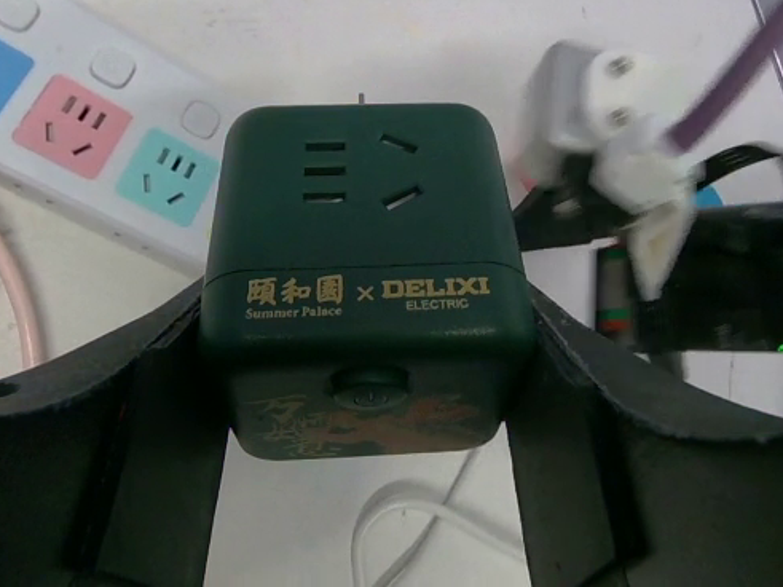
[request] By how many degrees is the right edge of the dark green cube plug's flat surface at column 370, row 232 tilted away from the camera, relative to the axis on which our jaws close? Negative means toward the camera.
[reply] 1
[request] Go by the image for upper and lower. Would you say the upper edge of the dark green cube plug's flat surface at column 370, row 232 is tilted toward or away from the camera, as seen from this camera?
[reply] Away from the camera
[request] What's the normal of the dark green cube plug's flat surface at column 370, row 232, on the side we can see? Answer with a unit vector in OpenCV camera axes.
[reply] (0.01, -0.50, -0.86)
